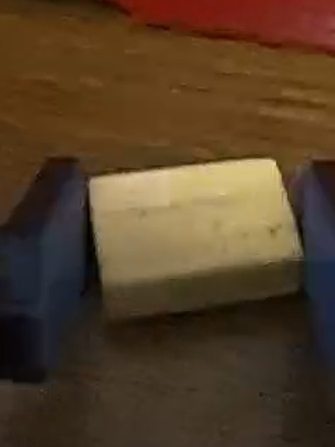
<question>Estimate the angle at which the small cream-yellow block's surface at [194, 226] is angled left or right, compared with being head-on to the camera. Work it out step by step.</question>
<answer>Normal (right, down, forward): x=-0.02, y=-0.56, z=-0.83
Result: 0°</answer>
